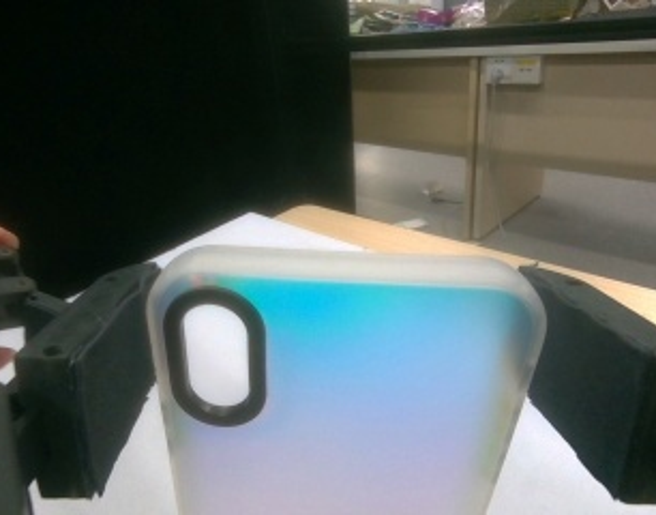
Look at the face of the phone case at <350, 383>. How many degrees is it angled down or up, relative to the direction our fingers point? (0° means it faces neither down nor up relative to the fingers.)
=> down by 4°
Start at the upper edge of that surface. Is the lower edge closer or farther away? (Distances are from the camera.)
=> farther away
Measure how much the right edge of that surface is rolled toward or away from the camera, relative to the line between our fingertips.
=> toward by 2°
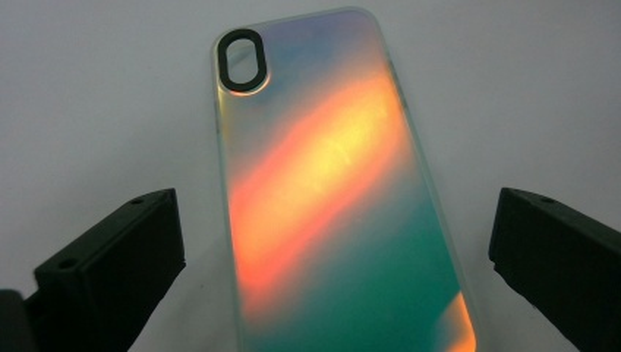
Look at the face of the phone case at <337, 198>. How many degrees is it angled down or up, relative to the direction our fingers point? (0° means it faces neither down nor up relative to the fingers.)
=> up by 38°
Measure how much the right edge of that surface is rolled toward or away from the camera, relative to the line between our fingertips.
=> toward by 2°
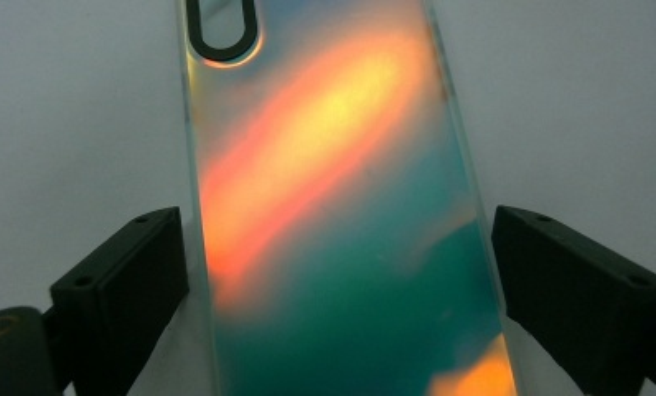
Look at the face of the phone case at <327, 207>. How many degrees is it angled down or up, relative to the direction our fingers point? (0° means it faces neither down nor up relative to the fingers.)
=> up by 28°
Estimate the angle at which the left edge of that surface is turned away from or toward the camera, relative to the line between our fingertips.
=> away by 1°
